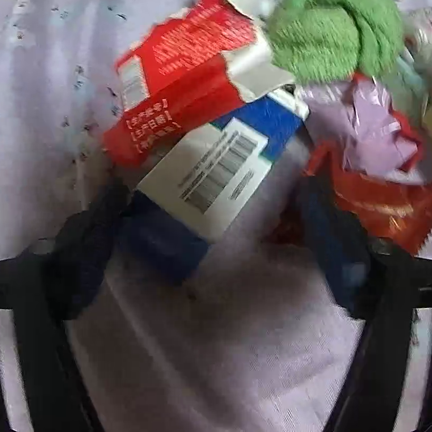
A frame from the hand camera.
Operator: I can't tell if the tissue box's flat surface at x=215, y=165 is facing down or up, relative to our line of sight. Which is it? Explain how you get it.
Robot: Normal (right, down, forward): [0.11, -0.18, -0.98]
Result: up
